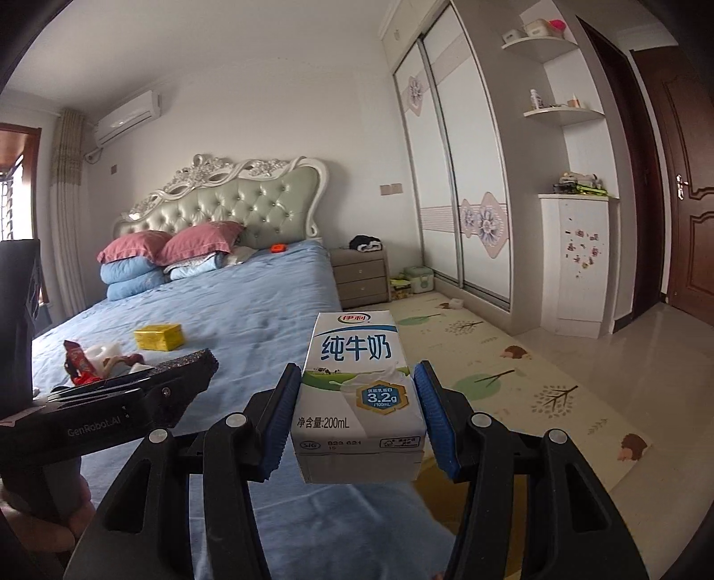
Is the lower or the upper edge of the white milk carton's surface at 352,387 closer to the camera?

The lower edge

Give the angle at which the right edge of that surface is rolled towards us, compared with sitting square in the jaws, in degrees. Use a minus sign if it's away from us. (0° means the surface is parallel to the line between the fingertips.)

0

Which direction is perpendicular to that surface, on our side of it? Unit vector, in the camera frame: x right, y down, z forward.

[0.00, -0.94, -0.34]

